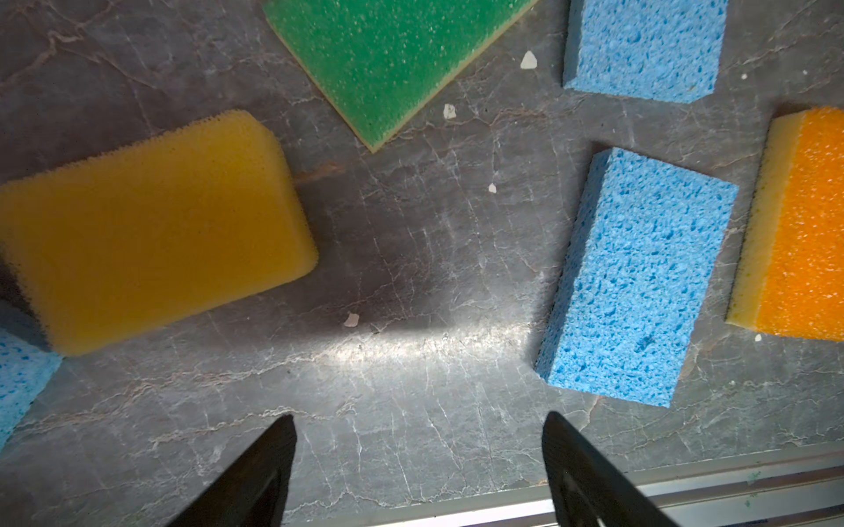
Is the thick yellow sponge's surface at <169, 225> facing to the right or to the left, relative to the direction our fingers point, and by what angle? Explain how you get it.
Normal (right, down, forward): (0.11, 0.12, -0.99)
Fingers: (-0.02, -0.45, 0.89)
Result: 6 deg right
